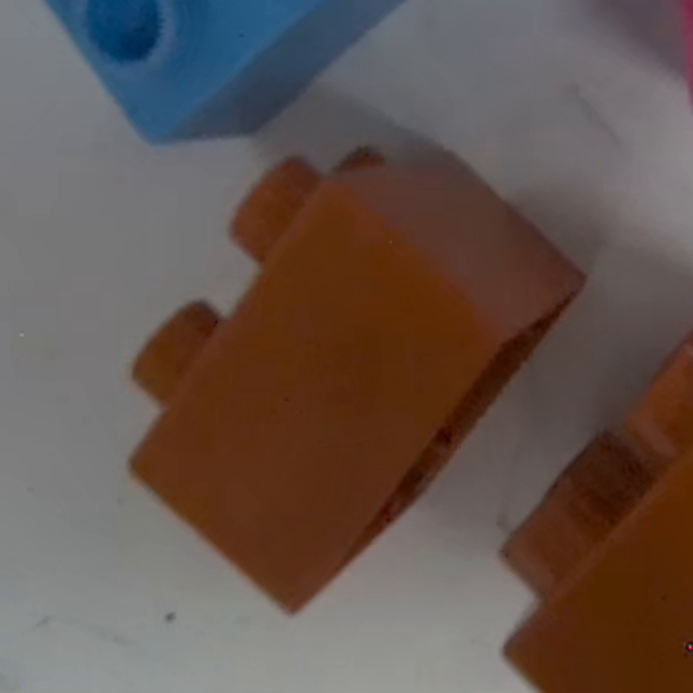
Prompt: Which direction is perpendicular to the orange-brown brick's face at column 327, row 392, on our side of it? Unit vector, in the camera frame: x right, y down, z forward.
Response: (-0.39, 0.20, -0.90)

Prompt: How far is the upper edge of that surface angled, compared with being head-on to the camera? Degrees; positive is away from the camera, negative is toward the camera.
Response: -15

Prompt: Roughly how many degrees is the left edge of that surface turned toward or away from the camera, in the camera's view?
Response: Away from the camera by 24°.

